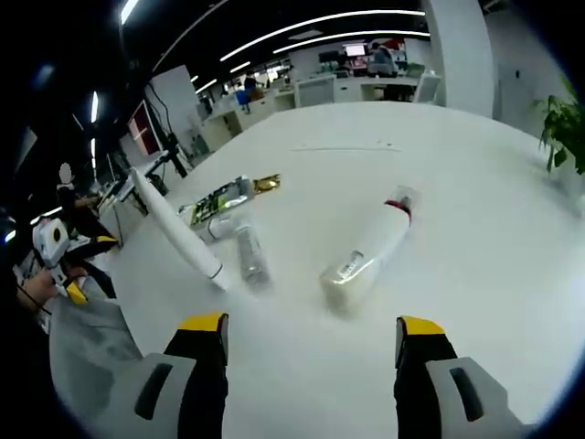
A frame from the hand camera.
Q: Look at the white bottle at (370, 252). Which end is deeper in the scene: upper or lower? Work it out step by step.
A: Ends: upper (405, 194); lower (330, 306)
Axis, lower to upper (right, down, forward): (0.66, -0.65, 0.38)
Result: upper
